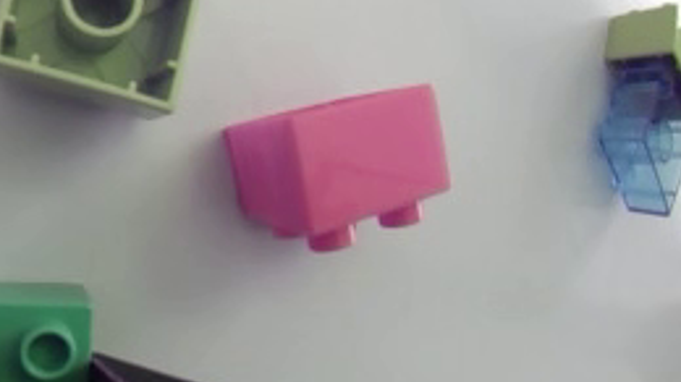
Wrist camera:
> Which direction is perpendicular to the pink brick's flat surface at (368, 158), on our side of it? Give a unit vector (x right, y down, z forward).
x=0.48, y=0.05, z=-0.87
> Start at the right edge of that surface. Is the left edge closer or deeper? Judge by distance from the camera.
closer
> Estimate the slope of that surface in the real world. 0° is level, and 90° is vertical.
2 degrees
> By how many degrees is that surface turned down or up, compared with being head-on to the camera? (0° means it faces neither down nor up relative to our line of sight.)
0 degrees
